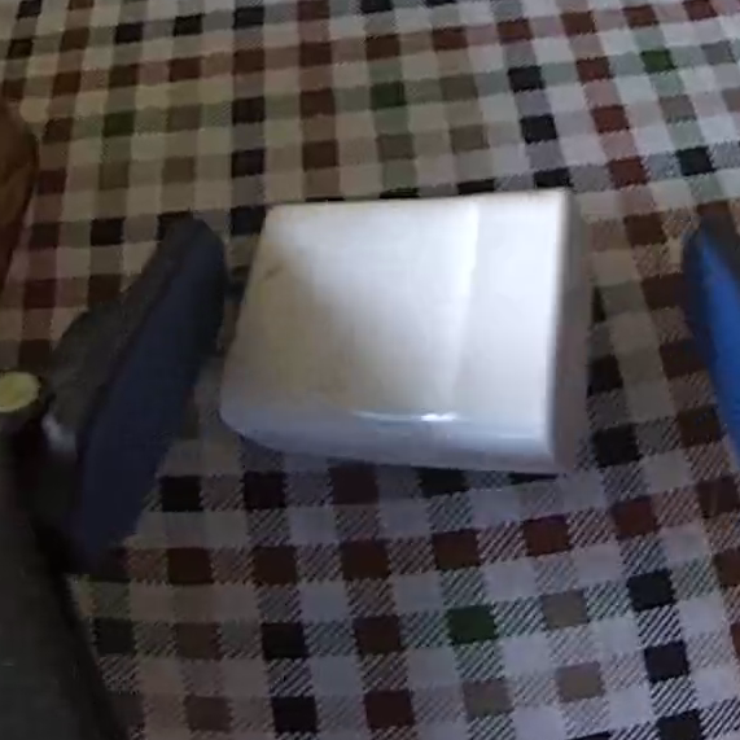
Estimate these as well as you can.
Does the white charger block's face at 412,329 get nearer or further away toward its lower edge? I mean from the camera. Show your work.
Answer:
Normal (right, down, forward): x=-0.25, y=-0.29, z=-0.93
Result: nearer
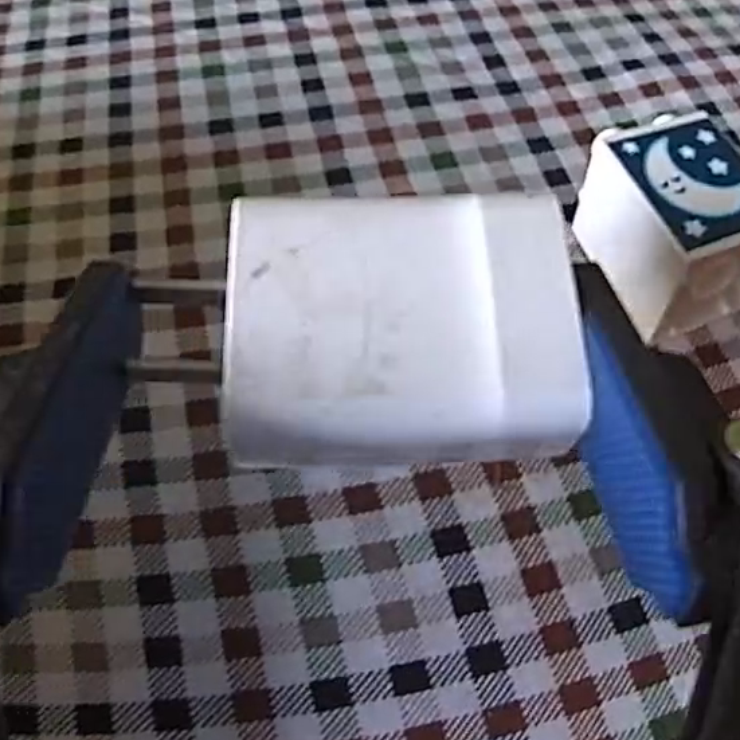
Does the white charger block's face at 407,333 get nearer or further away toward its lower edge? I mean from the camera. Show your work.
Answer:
Normal (right, down, forward): x=0.03, y=-0.29, z=-0.96
Result: nearer
